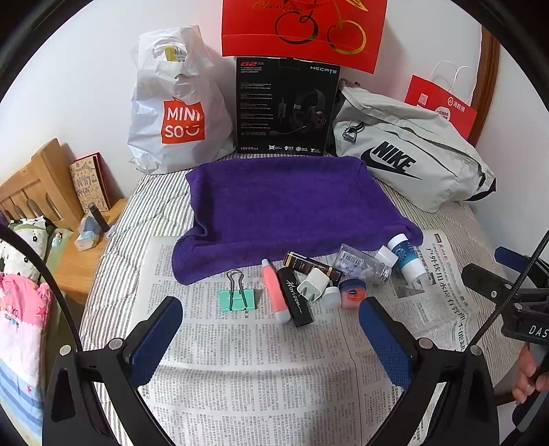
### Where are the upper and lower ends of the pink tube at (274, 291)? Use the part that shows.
(263, 259) and (285, 323)

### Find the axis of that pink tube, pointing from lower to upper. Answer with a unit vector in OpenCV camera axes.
[-0.29, -0.72, 0.63]

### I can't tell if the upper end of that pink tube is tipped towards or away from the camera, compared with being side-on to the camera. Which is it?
Away.

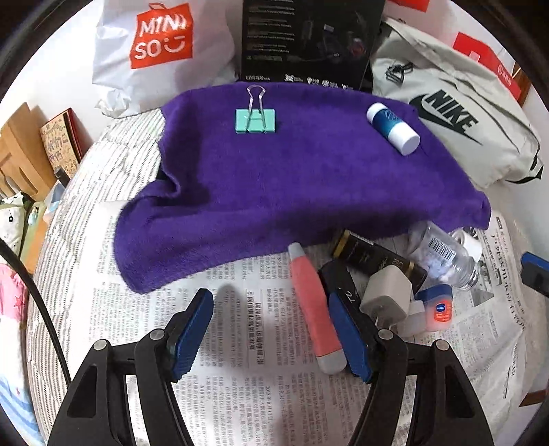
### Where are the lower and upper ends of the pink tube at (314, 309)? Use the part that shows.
(336, 373) and (291, 244)

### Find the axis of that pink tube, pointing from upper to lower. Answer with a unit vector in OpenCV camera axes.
[0.28, 0.82, -0.50]

